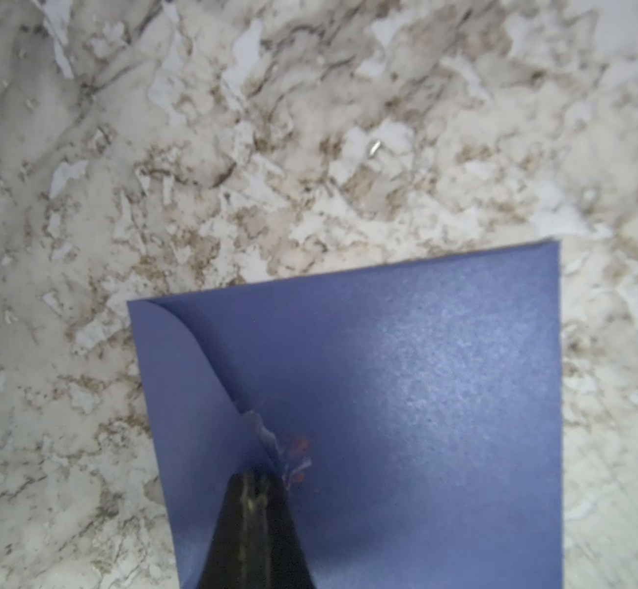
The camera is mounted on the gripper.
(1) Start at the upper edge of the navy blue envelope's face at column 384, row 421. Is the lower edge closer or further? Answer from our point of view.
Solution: Further
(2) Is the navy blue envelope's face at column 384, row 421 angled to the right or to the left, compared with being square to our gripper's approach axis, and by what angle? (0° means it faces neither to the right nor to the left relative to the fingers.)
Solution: Left by 8 degrees
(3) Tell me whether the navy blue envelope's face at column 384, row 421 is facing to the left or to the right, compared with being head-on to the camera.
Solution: Right
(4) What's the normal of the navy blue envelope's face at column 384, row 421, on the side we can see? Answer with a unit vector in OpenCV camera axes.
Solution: (0.07, 0.15, -0.99)
